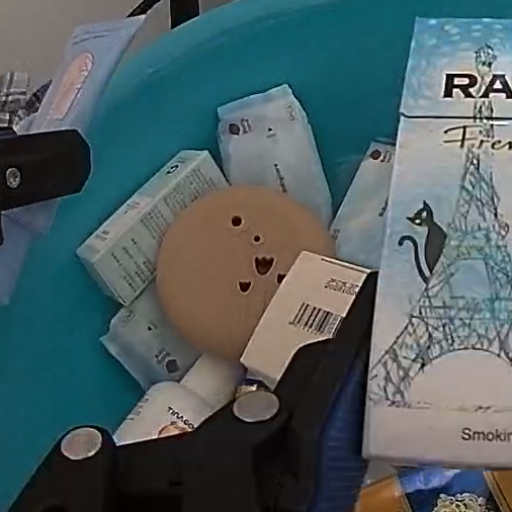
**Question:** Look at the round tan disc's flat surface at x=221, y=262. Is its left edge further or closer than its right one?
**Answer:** further

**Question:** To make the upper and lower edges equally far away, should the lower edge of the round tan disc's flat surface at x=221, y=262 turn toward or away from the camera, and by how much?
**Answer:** turn it 22° away from the camera

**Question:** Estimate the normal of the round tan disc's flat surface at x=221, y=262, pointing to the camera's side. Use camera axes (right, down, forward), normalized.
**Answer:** (-0.22, -0.38, -0.90)

